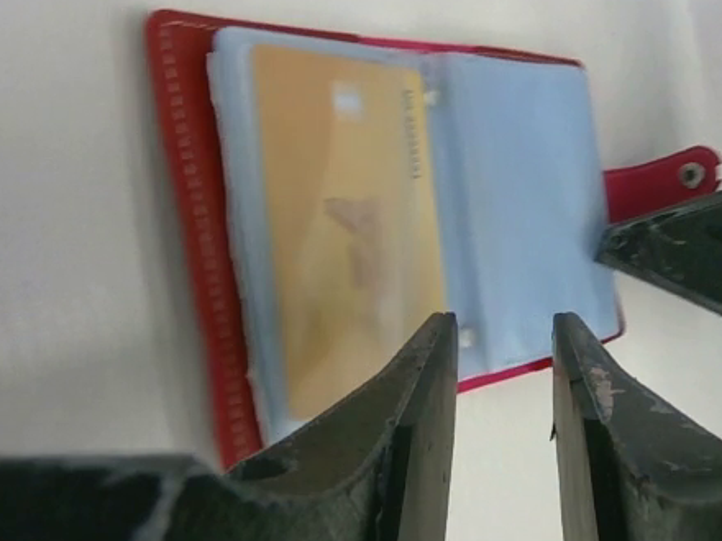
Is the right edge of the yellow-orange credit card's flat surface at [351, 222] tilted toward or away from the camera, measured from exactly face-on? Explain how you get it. Normal (right, down, forward): (0.60, -0.04, -0.80)
Result: Away from the camera.
